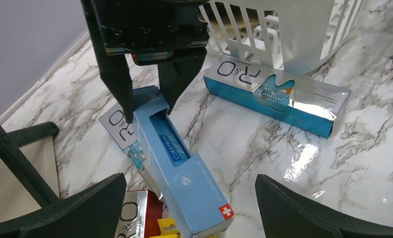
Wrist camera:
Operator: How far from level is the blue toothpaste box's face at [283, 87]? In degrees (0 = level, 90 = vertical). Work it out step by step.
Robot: Normal (right, down, forward): [-0.32, -0.50, -0.81]
Up: [-0.31, -0.51, -0.80]
Result: 1 degree
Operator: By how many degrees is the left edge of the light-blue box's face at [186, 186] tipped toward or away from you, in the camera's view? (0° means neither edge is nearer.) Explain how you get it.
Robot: Normal (right, down, forward): [0.10, -0.70, -0.70]
Result: toward me by 4 degrees
